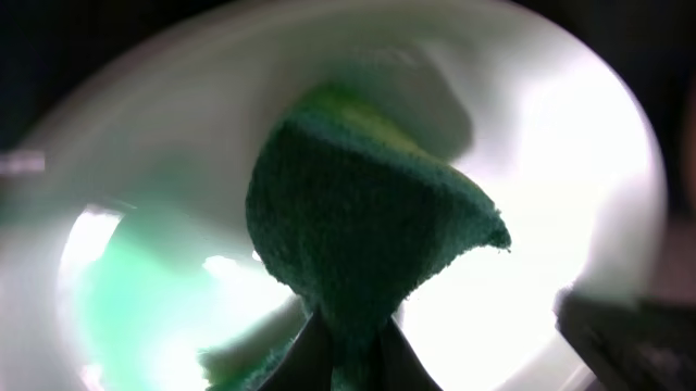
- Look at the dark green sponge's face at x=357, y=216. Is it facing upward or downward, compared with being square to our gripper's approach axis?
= up
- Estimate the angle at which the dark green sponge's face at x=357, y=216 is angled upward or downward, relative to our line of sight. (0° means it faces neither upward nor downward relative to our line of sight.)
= 1 deg up
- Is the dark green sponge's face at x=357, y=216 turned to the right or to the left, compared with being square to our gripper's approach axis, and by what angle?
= 15 deg left
